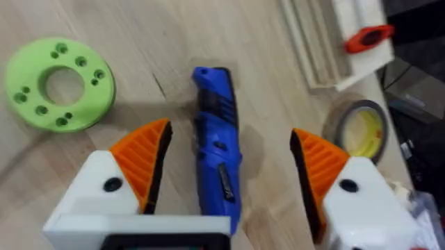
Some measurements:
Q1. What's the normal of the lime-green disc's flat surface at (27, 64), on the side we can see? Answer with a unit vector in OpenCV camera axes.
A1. x=0.35, y=0.11, z=-0.93

